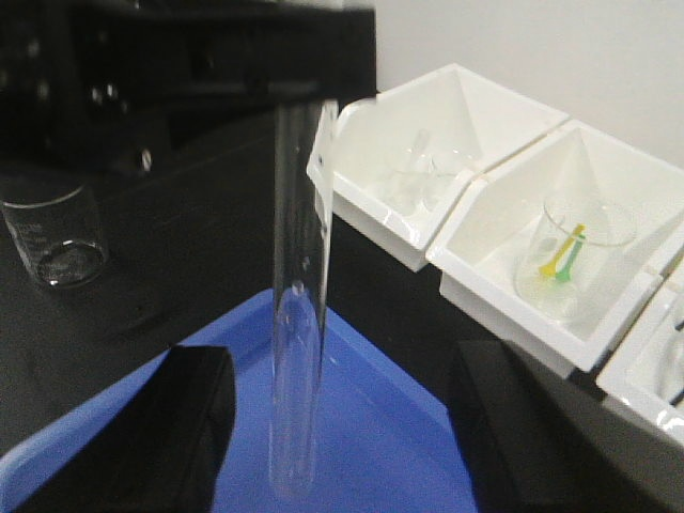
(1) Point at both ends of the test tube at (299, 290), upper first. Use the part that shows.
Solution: (306, 100) and (291, 497)
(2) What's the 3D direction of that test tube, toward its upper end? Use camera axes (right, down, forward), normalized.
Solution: x=0.07, y=-0.81, z=-0.58
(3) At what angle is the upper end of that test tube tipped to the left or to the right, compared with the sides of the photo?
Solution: to the right by 2 deg
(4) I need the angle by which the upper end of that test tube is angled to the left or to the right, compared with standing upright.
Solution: 0 deg
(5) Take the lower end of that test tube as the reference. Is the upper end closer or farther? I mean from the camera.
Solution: closer
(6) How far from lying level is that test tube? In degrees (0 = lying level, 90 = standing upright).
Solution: 82 deg
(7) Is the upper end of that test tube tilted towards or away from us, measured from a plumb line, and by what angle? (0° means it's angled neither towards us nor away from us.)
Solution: away from us by 8 deg
